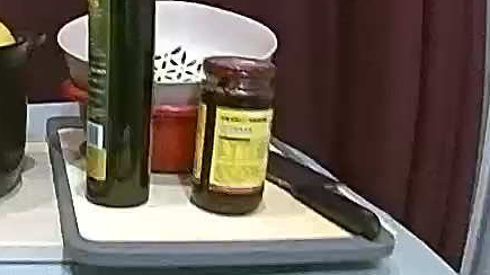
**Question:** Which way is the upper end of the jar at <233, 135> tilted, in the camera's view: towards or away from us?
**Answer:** Towards

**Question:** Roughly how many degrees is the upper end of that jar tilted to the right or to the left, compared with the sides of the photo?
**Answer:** 7° right

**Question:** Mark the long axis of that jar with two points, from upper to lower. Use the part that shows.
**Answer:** <241, 57> and <223, 214>

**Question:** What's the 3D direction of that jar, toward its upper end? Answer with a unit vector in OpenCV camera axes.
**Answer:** [0.12, -0.98, -0.17]

